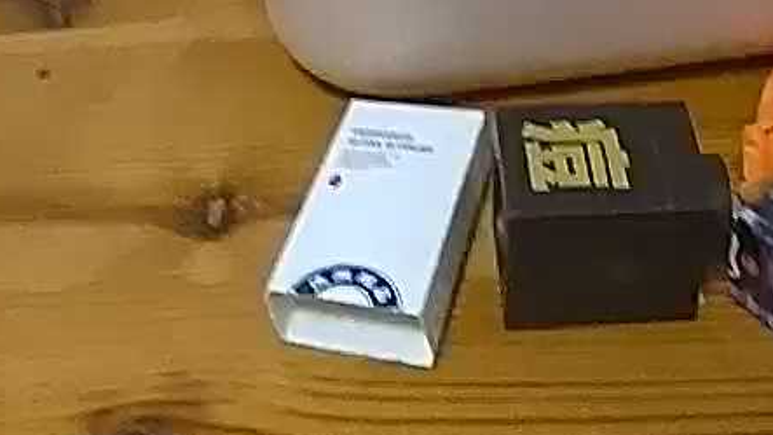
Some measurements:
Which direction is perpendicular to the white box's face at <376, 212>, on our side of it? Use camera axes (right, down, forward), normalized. x=-0.08, y=-0.70, z=-0.71
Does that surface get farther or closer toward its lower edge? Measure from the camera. closer
